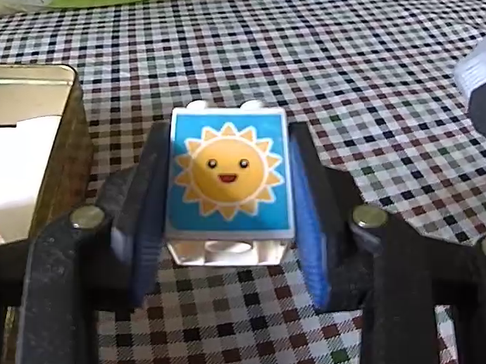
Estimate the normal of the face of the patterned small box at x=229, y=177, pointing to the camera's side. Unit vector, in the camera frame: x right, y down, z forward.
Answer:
[0.02, -0.31, -0.95]
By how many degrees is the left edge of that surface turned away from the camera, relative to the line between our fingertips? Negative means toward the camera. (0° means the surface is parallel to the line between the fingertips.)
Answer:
1
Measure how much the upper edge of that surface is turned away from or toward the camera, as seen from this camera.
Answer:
Away by 19°.
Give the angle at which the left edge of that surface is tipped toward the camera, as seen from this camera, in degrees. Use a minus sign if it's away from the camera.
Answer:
0
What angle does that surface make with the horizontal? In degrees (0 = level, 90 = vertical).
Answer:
24°.
